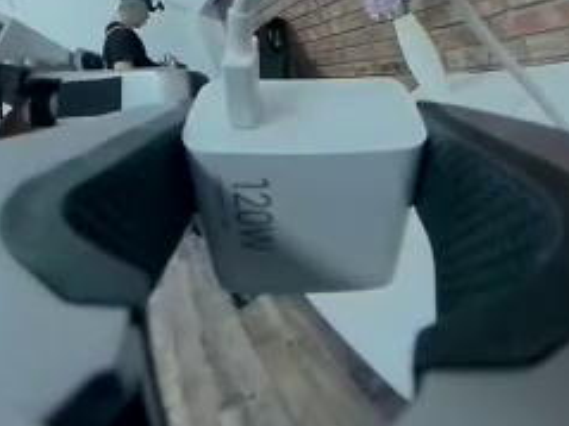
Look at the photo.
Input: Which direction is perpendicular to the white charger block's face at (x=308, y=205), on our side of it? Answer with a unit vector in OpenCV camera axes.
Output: [-0.03, 0.81, -0.58]
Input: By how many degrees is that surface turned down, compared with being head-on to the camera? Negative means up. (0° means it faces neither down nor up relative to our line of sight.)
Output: 53
